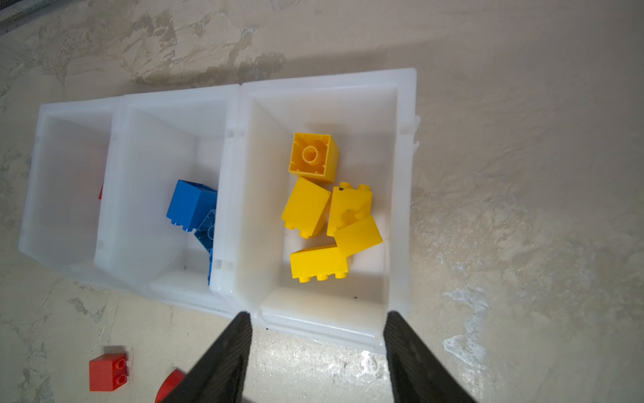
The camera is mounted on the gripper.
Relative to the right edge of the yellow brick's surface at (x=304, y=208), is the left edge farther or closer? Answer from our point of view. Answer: farther
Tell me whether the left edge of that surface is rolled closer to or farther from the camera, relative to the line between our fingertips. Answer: farther from the camera
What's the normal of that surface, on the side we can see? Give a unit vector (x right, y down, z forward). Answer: (-0.24, -0.05, -0.97)
